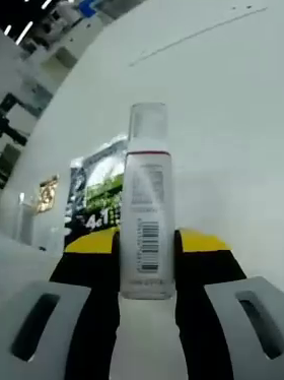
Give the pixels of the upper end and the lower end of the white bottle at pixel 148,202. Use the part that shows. 147,103 and 148,299
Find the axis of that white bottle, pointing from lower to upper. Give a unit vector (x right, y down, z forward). x=0.01, y=-0.93, z=0.38
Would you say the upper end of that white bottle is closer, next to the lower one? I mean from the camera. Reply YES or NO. NO
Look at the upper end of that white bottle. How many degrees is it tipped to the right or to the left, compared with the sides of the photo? 0°
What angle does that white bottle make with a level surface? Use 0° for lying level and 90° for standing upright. 6°
